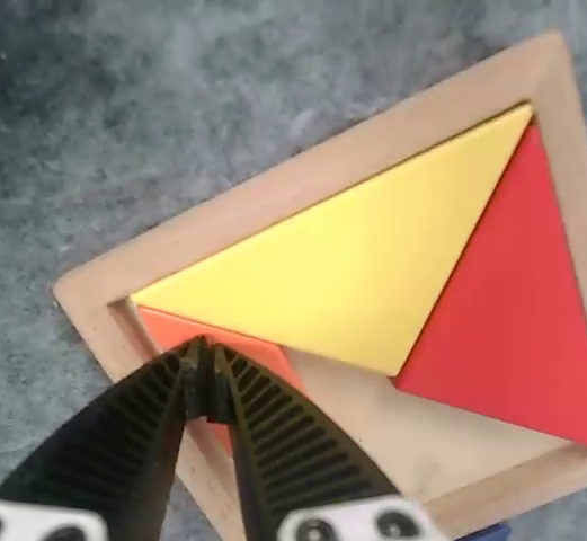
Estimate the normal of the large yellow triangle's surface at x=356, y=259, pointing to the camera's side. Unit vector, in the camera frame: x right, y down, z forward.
(0.18, 0.39, -0.90)
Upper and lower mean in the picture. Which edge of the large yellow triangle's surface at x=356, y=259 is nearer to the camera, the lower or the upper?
the upper edge
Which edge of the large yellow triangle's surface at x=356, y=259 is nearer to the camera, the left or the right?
the left edge
